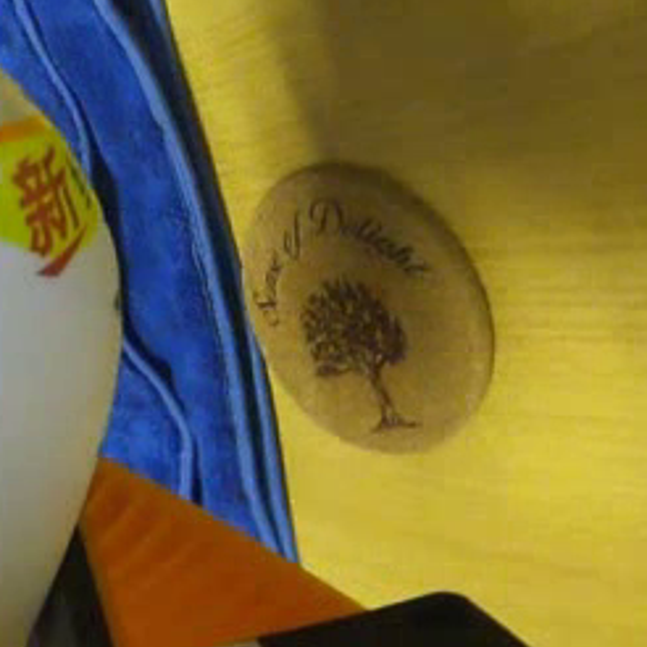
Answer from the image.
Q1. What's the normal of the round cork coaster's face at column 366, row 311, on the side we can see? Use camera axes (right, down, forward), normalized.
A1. (-0.70, 0.39, -0.59)

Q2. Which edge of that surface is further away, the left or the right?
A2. left

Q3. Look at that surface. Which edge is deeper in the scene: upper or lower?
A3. lower

